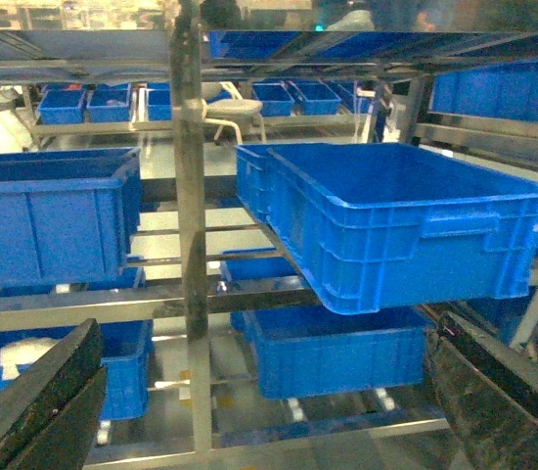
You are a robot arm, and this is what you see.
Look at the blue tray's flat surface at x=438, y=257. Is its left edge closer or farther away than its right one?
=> Closer
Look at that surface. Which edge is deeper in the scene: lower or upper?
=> Lower
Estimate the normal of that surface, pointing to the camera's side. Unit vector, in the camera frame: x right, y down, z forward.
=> [0.23, 0.43, -0.87]
